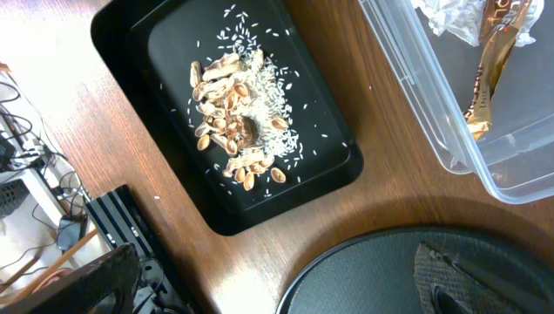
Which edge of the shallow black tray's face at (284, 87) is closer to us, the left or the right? The right edge
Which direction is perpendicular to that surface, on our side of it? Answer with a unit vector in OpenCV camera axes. (-0.17, 0.27, -0.95)
